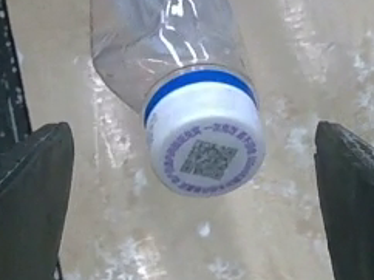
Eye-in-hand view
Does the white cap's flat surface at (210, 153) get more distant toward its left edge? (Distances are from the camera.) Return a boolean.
False
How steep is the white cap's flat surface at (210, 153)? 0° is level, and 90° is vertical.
56 degrees
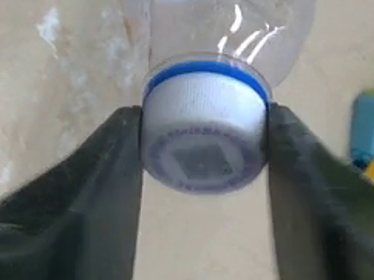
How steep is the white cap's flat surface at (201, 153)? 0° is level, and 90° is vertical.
53 degrees
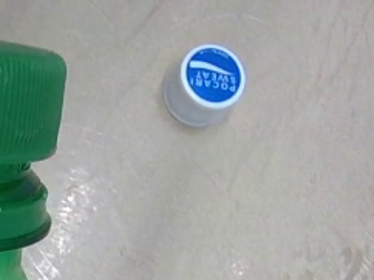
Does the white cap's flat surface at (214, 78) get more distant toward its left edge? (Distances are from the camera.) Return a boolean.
False
